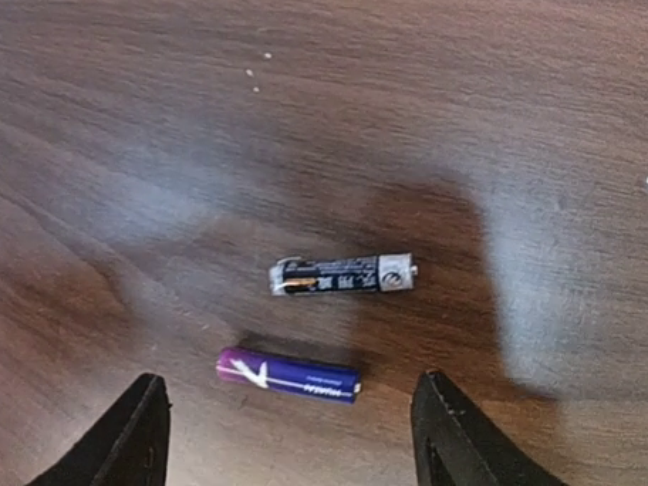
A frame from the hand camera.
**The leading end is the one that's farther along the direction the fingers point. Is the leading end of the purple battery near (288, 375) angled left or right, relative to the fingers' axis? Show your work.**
Ends: left (217, 361); right (360, 386)
Axis, right to left (right, down, forward): [-0.97, -0.09, 0.24]
Fingers: [-0.07, -0.58, 0.81]
Result: Left.

